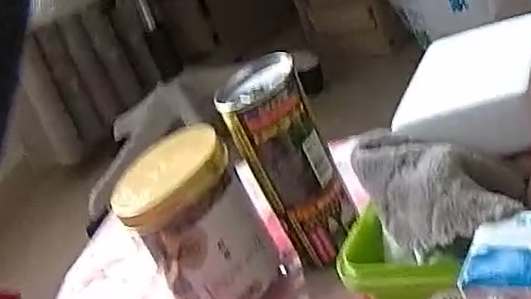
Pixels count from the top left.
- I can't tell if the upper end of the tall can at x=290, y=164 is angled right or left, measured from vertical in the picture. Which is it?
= Left.
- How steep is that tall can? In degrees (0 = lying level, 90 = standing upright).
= 88°.
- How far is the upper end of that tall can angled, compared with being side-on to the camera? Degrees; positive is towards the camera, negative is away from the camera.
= 26
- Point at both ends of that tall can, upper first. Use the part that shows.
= x=247, y=65 and x=339, y=261
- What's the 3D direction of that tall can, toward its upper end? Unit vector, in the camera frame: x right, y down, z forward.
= x=-0.43, y=-0.81, z=-0.39
